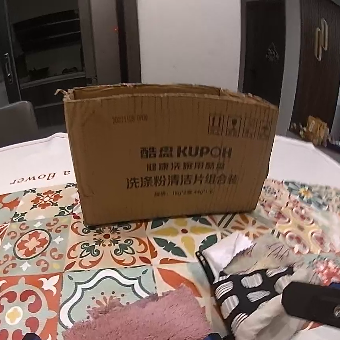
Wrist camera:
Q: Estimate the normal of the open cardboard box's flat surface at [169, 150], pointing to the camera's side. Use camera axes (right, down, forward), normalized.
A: [0.27, 0.43, -0.86]
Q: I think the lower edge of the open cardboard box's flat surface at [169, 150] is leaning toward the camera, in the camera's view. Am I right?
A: nope
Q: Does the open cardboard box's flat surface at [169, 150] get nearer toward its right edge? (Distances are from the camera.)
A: nope
